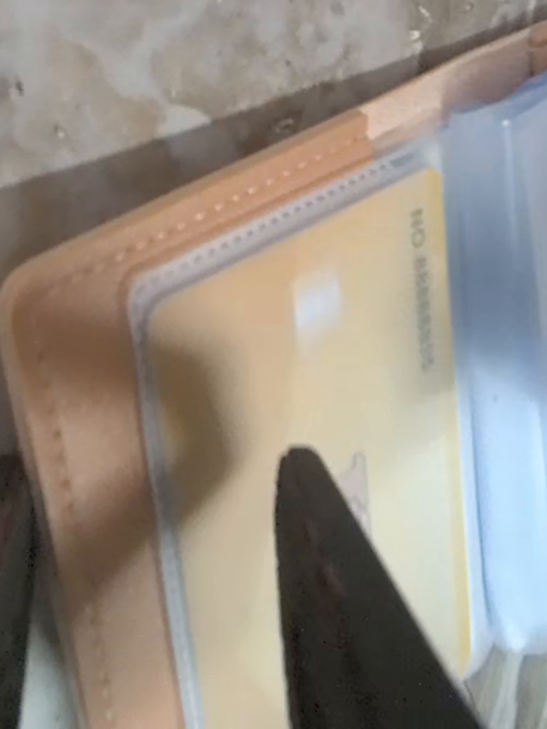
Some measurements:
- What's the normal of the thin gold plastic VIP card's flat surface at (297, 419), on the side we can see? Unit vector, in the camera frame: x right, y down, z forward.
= (0.65, 0.33, -0.68)
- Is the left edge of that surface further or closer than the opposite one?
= Closer.
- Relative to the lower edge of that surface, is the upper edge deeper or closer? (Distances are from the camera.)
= Closer.
